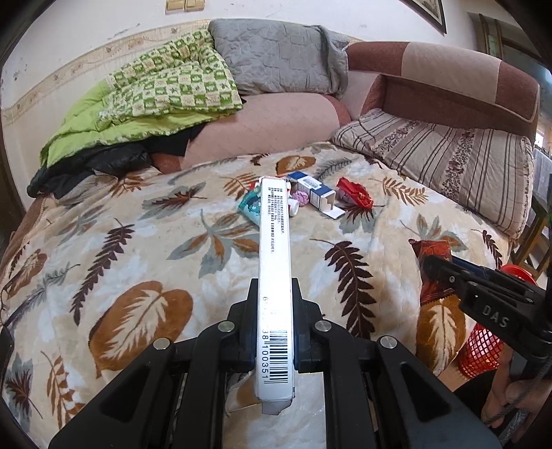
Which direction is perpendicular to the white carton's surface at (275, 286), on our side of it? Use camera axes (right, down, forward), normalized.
[0.14, -0.54, -0.83]
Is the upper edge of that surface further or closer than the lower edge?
Further.
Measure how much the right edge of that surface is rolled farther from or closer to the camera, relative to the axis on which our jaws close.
7° farther.
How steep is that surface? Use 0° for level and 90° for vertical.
22°.
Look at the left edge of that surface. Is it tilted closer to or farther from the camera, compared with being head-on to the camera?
Closer.
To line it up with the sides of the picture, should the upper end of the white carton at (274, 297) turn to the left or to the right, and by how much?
Turn it 1° right.
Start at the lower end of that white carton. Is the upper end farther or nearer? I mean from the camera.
Farther.
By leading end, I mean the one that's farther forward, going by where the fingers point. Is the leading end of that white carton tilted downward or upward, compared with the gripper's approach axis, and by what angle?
44° up.
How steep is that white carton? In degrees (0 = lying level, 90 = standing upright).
21°.
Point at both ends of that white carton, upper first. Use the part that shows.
(273, 176) and (276, 414)
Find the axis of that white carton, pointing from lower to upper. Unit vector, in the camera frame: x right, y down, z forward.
[-0.01, -0.84, 0.54]
